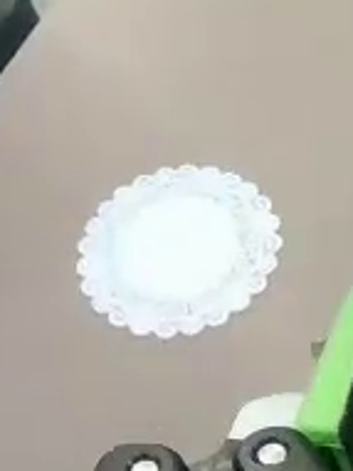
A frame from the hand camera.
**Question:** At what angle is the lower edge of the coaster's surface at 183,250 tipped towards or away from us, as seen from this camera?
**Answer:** Towards by 40°

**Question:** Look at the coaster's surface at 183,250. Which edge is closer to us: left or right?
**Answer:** Right

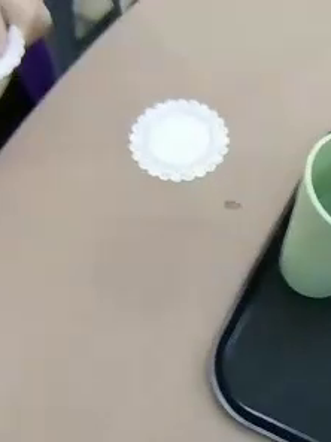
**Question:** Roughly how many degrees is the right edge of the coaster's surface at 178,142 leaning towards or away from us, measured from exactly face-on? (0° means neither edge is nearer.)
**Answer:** Away by 2°

